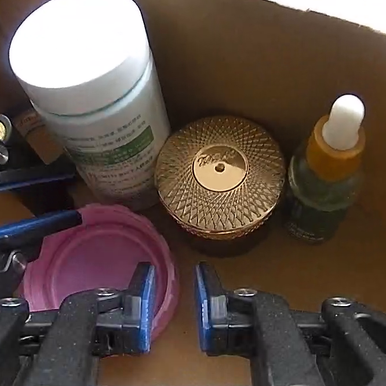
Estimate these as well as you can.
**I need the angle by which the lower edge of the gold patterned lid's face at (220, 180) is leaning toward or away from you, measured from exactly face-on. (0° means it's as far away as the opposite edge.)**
20° toward

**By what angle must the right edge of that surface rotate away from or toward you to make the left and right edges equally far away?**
0°

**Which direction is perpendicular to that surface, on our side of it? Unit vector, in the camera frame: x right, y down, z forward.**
x=-0.05, y=-0.32, z=-0.95

